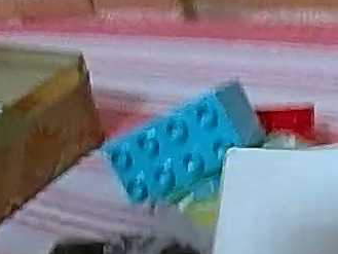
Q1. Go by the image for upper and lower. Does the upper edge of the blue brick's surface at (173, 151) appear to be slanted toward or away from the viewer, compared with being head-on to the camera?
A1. toward the viewer

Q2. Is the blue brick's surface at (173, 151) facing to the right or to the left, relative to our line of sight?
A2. to the left

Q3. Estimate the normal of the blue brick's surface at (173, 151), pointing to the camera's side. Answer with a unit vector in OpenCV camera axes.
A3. [-0.40, 0.15, -0.91]

